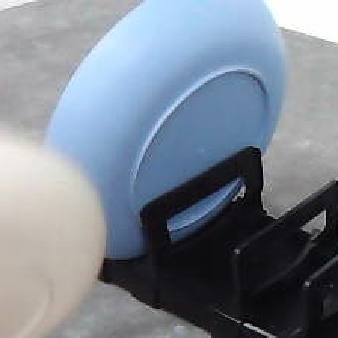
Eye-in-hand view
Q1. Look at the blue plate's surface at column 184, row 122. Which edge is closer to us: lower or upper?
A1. upper

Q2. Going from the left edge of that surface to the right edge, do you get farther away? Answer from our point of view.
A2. yes

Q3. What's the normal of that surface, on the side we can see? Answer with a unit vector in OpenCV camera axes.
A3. x=0.71, y=0.51, z=-0.49

